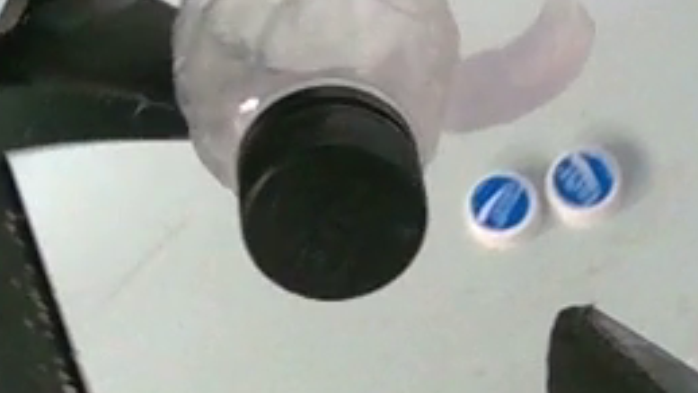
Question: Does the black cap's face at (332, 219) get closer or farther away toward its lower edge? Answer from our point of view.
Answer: farther away

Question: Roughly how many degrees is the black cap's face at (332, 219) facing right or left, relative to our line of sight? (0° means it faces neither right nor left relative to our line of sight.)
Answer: right by 1 degree

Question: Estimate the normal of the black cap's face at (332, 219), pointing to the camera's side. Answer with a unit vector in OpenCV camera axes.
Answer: (0.04, 0.39, -0.92)

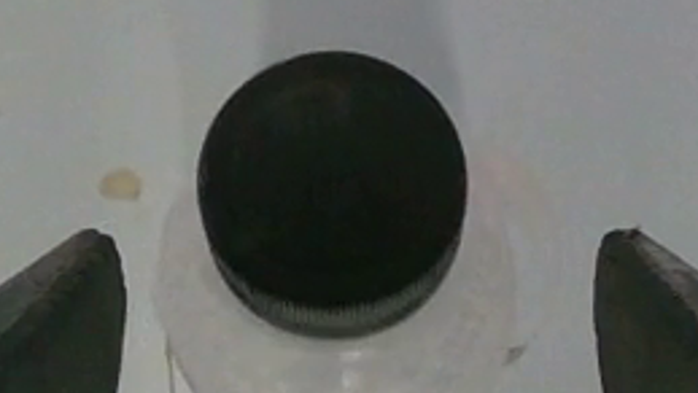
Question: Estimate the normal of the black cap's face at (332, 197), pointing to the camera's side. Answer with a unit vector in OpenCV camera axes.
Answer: (0.09, 0.01, -1.00)

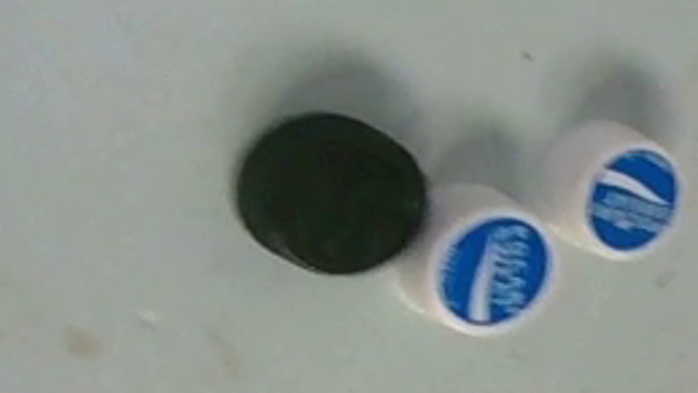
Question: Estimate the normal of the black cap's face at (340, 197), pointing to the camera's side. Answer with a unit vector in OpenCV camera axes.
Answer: (0.45, 0.19, -0.88)

